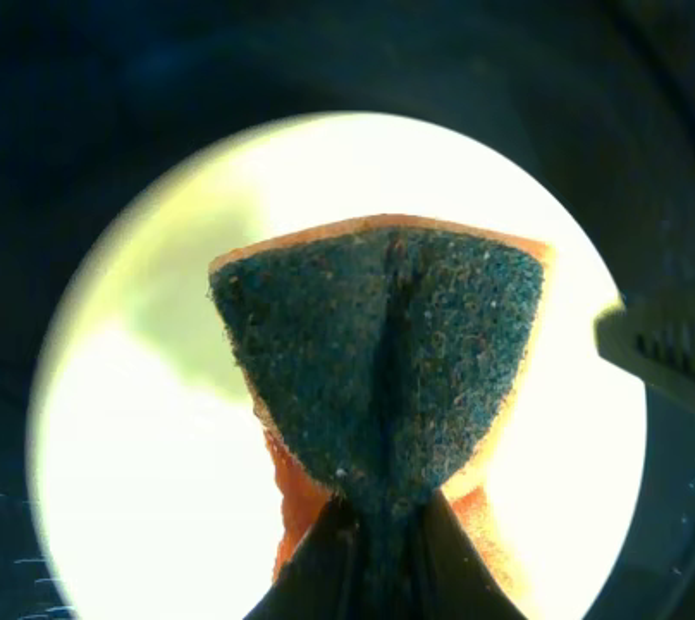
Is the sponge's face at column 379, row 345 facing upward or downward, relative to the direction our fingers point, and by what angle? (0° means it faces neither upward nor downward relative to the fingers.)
Up by 43 deg.
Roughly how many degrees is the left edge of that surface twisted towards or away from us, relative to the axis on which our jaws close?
Away by 2 deg.
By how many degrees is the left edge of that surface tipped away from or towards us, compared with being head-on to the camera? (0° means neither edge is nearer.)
Away by 2 deg.
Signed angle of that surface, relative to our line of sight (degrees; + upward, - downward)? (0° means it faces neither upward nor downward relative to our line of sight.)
14
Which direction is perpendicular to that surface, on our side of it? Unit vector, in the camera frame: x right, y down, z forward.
[-0.09, -0.30, -0.95]
